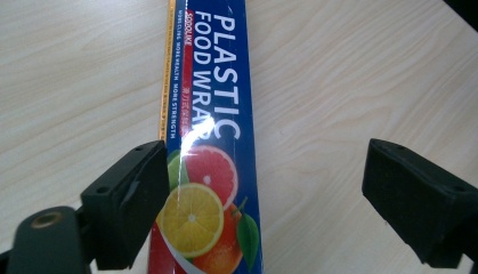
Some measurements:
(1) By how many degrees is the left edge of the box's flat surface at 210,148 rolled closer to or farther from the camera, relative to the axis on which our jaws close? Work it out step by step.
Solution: Normal (right, down, forward): [0.21, -0.34, -0.91]
Line between the fingertips: [1.00, 0.00, -0.01]
Result: 13 degrees closer to the camera
